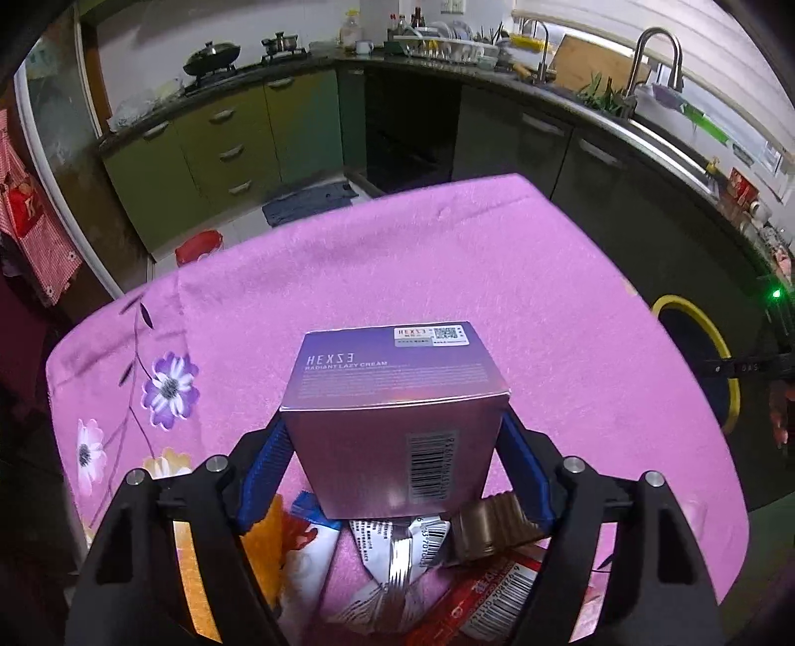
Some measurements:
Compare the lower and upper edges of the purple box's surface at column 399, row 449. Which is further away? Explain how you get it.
Normal (right, down, forward): (0.06, 0.44, -0.90)
Result: Lower

